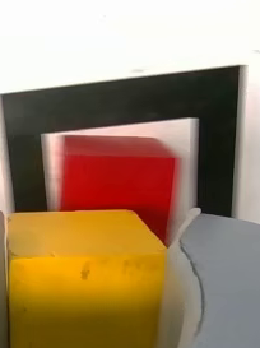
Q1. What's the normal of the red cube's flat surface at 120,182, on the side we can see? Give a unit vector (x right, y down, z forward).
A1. x=0.14, y=0.17, z=-0.98

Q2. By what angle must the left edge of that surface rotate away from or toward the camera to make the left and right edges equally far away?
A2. turn it 7° away from the camera

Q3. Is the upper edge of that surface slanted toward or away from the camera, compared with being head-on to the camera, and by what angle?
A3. 11° toward

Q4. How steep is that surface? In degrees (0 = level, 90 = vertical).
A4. 4°

